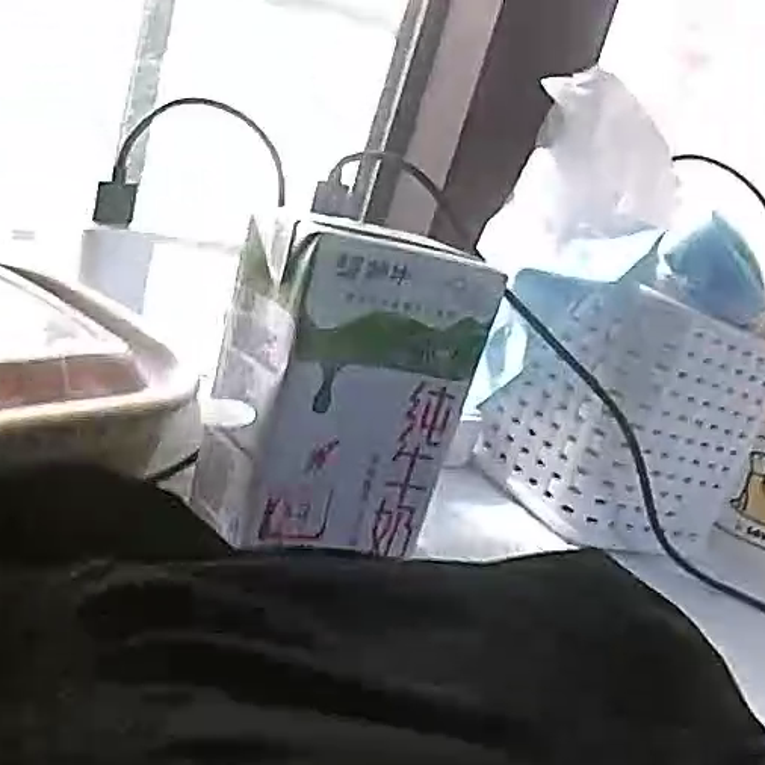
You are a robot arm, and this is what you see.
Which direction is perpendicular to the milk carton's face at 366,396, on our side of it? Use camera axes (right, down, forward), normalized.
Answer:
[0.49, 0.36, -0.79]
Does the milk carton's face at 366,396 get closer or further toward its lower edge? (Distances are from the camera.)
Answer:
further
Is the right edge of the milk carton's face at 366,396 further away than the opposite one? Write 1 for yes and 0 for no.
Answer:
1
